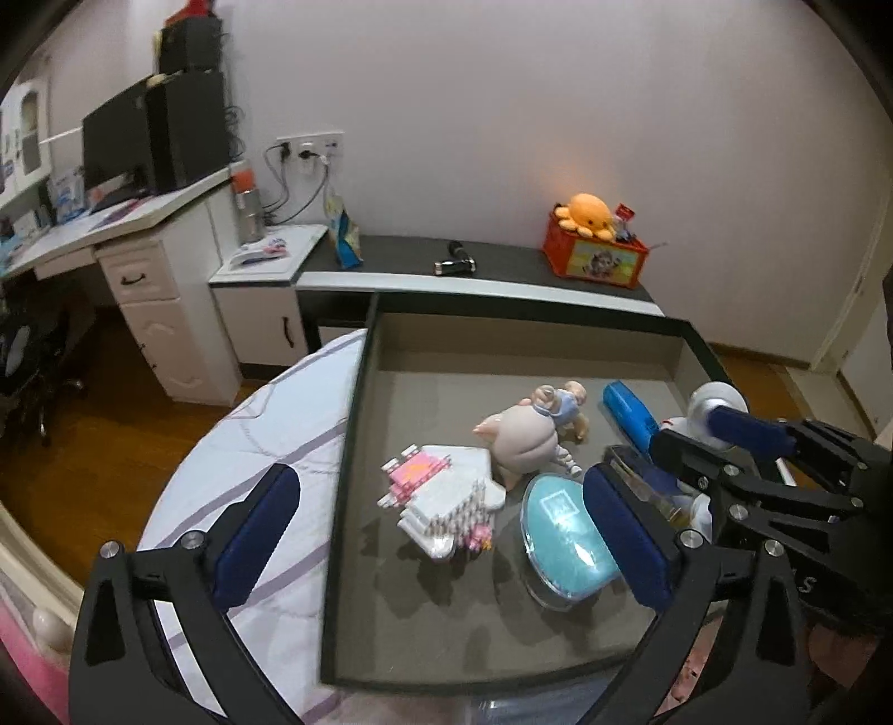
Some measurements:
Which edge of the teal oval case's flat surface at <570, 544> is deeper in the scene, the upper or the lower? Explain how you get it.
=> Normal (right, down, forward): x=0.08, y=-0.73, z=-0.68
Result: The upper edge
